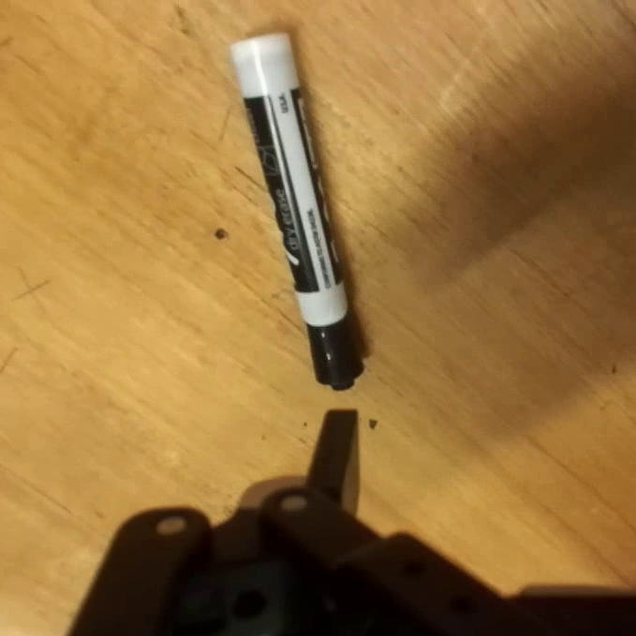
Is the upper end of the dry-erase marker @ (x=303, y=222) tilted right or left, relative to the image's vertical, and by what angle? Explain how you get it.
Ends: upper (x=255, y=36); lower (x=345, y=390)
Result: Left by 14 deg.
